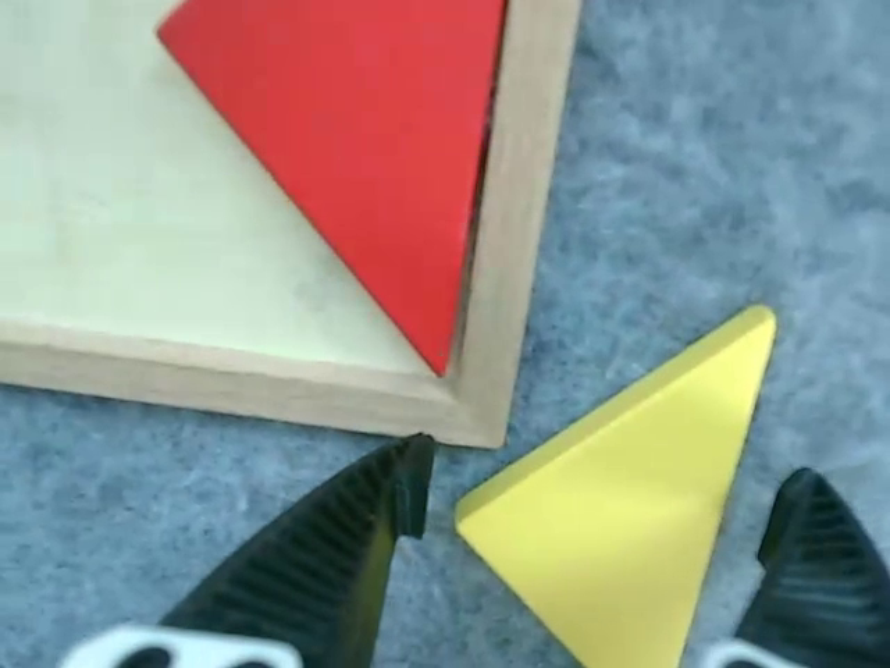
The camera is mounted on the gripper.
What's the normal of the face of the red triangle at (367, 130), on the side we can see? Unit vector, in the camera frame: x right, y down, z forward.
x=-0.12, y=0.34, z=-0.93

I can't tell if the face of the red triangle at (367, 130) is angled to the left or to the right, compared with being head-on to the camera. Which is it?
Left.

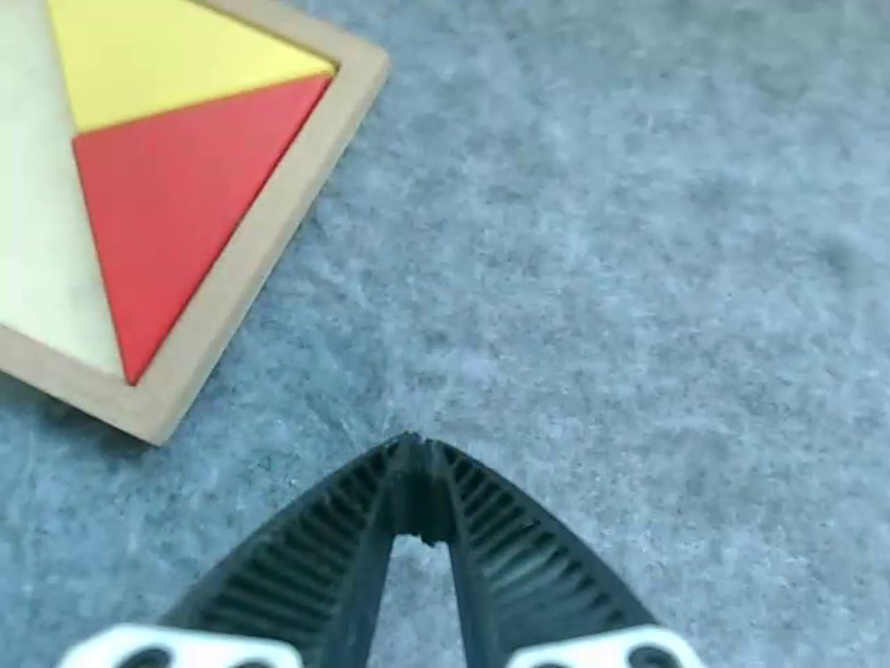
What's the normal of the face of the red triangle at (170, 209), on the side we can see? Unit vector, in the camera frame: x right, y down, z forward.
x=0.01, y=-0.28, z=-0.96

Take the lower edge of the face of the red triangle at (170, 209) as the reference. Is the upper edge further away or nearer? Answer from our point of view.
Further away.

